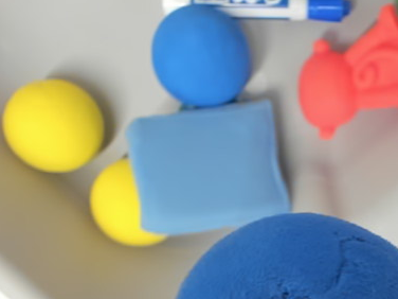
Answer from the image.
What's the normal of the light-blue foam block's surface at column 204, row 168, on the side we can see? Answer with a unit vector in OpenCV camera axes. [0.23, -0.23, -0.95]
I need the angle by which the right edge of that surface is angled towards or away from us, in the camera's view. away by 14°
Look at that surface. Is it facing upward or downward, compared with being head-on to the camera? up
